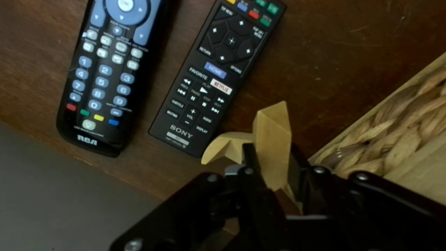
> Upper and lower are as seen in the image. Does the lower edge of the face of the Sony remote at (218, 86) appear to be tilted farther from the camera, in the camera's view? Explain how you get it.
Normal (right, down, forward): [0.04, 0.30, -0.95]
Result: Yes.
